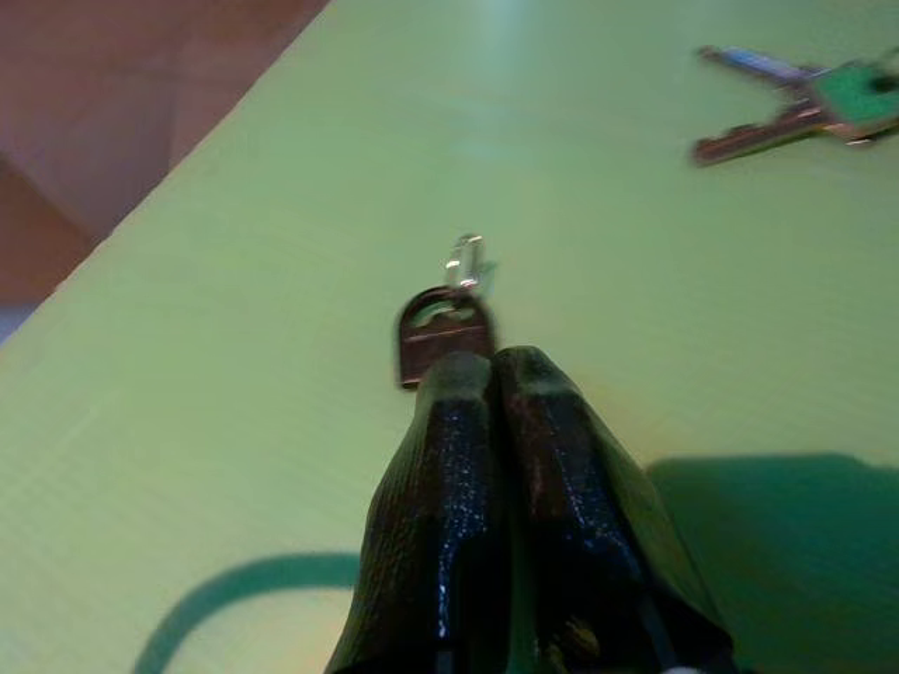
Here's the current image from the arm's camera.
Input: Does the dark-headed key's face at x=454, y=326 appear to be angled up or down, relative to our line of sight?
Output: Up.
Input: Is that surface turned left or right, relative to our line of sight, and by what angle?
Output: Left by 12°.
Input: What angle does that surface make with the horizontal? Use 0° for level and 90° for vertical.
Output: 2°.
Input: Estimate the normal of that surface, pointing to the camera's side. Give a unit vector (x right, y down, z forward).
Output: [-0.18, -0.56, -0.81]
